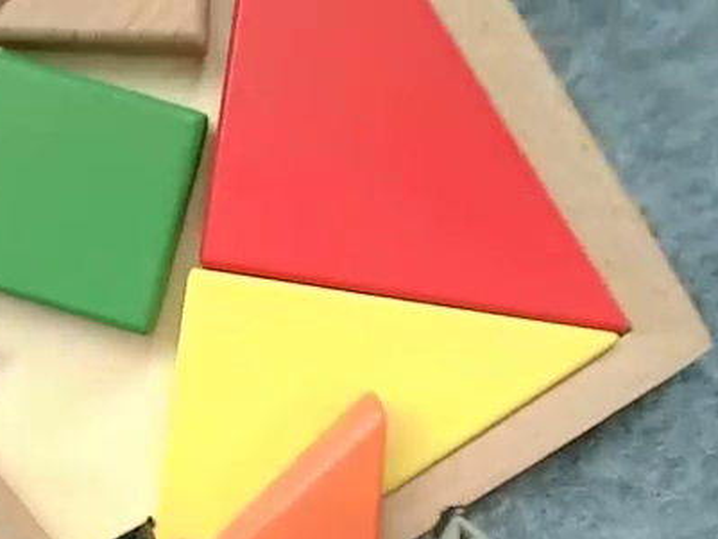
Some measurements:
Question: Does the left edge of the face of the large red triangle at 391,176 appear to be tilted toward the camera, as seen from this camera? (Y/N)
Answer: Y

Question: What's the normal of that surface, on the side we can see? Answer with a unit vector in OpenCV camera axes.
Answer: [0.13, 0.05, -0.99]

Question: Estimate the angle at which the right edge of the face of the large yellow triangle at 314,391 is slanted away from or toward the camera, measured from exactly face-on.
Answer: 3° away.

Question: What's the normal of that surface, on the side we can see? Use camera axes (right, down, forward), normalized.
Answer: [0.11, 0.03, -0.99]

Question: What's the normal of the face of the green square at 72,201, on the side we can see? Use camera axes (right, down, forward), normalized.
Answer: [0.10, 0.03, -0.99]

